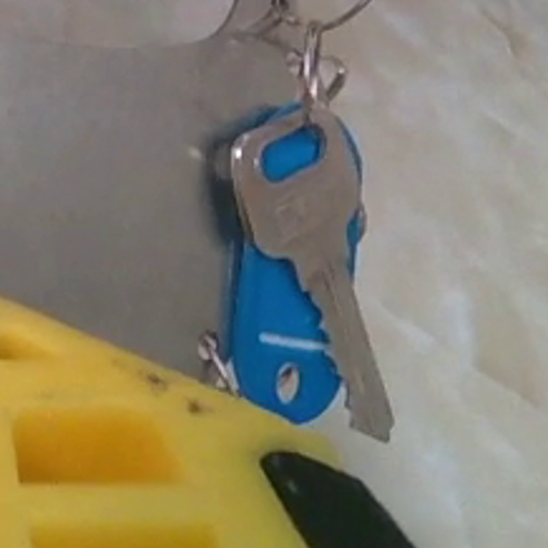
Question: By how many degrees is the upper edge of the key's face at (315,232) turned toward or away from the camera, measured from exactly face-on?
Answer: 4° toward.

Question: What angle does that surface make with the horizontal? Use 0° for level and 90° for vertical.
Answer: 36°.

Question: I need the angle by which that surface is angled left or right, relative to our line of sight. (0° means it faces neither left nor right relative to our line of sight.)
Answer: 45° right.

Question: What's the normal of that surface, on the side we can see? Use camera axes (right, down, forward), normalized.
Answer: x=0.67, y=0.09, z=-0.73

